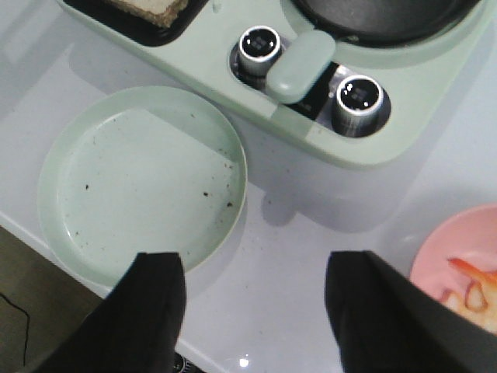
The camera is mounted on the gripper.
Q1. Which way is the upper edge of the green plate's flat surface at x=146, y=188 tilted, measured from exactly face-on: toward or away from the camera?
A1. Away.

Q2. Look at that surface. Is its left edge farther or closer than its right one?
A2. Farther.

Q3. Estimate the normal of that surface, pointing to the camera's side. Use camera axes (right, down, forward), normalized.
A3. x=-0.13, y=-0.27, z=-0.96

